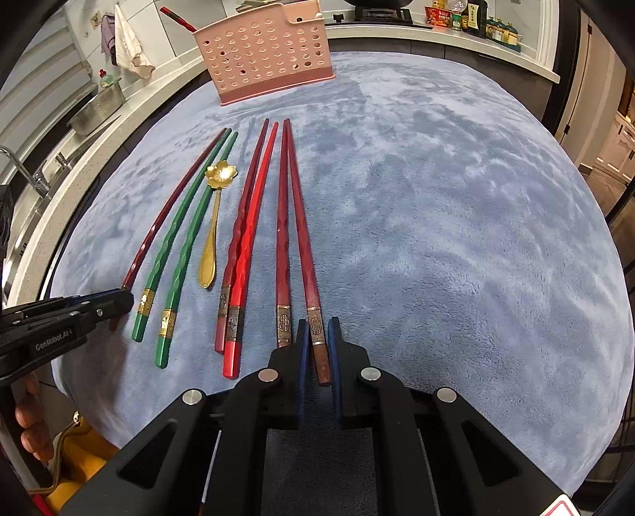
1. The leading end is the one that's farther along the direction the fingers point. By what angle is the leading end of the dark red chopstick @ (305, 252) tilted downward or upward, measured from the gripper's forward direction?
45° up
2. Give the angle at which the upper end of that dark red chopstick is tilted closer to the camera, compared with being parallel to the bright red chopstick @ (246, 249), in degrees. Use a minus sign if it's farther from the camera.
-3
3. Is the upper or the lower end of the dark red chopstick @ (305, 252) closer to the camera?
Lower
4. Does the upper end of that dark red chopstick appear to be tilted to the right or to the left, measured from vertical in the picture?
Left
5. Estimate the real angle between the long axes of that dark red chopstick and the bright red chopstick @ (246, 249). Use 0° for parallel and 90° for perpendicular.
9°
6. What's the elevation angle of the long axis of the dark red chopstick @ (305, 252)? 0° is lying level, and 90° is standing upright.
1°
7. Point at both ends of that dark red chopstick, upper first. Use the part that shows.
(287, 118) and (325, 385)
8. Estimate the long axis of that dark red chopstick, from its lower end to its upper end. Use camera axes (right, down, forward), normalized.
x=-0.14, y=-0.83, z=0.53
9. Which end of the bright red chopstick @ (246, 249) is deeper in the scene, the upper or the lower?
Upper
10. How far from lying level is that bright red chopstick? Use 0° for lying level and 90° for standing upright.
0°
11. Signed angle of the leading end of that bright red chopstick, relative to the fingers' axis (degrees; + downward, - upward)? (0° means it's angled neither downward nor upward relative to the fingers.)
-47
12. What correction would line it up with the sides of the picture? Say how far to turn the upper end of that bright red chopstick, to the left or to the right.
Turn it 10° left
